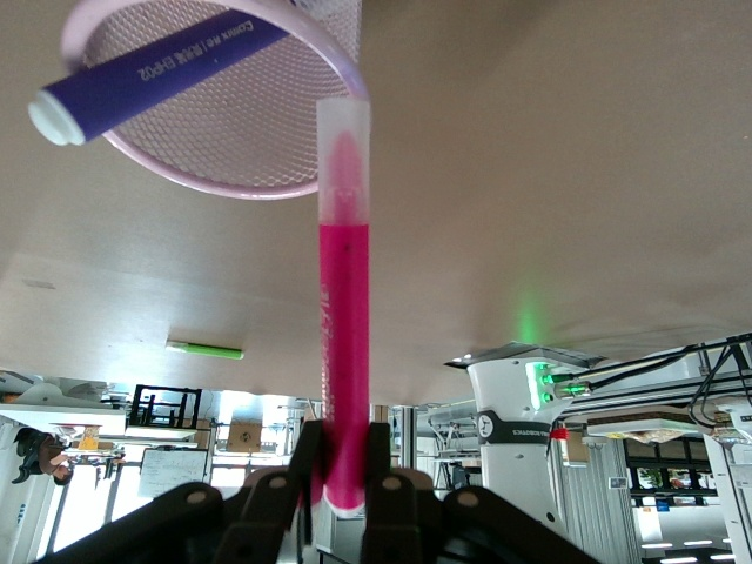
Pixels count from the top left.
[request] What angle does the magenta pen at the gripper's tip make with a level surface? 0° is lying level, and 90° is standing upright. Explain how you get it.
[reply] Ends: lower (347, 513); upper (342, 88)
Axis, upper to lower (right, down, forward): x=0.00, y=0.98, z=0.18
Up: x=-0.03, y=0.92, z=-0.39
Result: 57 deg.
